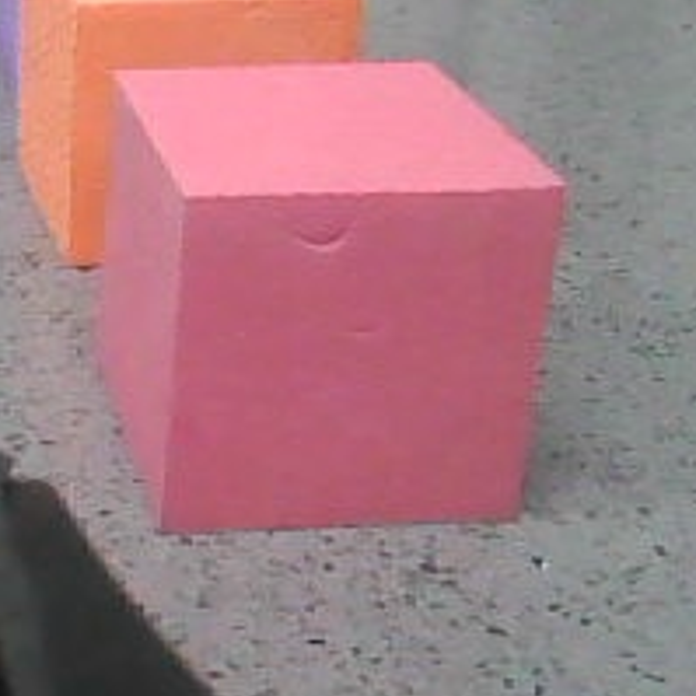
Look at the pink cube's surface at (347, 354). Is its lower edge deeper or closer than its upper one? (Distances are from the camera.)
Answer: Deeper
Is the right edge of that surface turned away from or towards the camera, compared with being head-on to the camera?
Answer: Away
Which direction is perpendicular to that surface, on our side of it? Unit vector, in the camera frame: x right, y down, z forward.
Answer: x=0.27, y=0.47, z=-0.84
